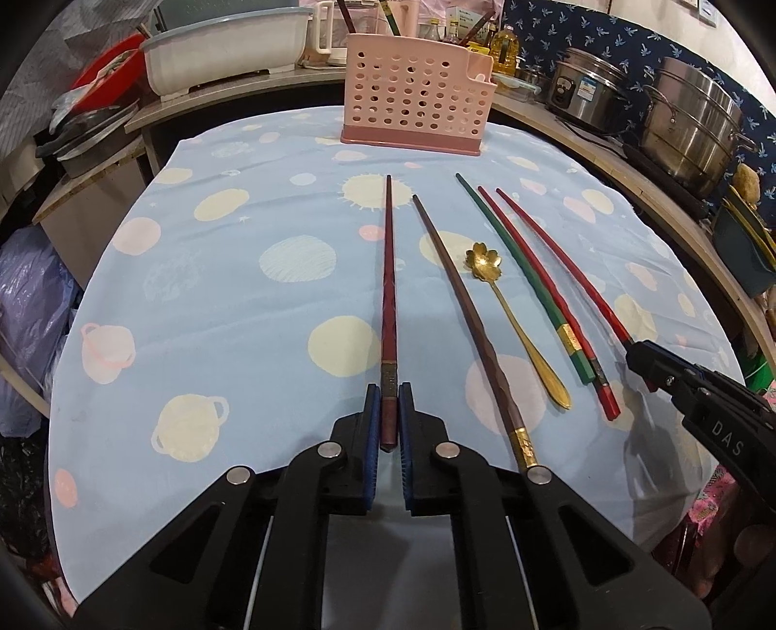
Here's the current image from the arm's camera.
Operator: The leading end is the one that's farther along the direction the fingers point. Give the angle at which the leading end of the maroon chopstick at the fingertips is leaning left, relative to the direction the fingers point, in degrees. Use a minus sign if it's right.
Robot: 0
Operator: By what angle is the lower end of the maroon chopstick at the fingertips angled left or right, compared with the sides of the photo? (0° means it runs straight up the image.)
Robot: 0 degrees
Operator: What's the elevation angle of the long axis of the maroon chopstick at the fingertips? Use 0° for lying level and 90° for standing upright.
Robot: 2 degrees
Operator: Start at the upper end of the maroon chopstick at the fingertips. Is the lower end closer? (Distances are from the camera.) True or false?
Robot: true
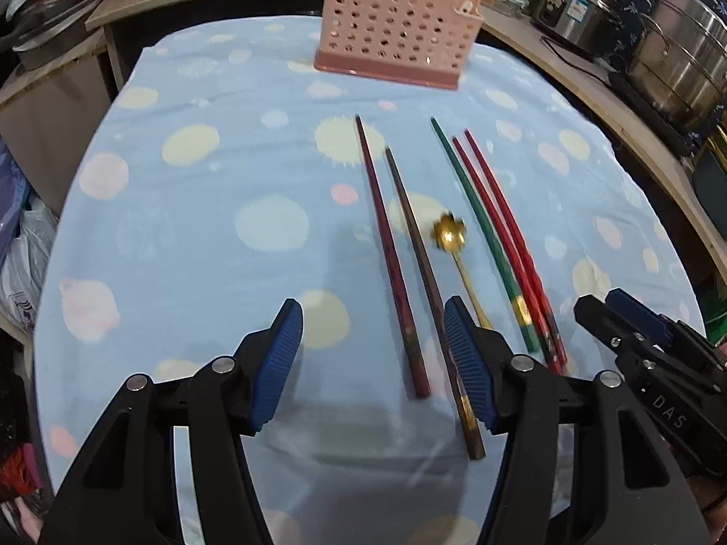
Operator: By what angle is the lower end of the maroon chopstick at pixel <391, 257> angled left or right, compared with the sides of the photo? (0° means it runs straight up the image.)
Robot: 13 degrees right
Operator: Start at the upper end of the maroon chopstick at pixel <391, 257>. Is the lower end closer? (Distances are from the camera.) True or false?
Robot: true
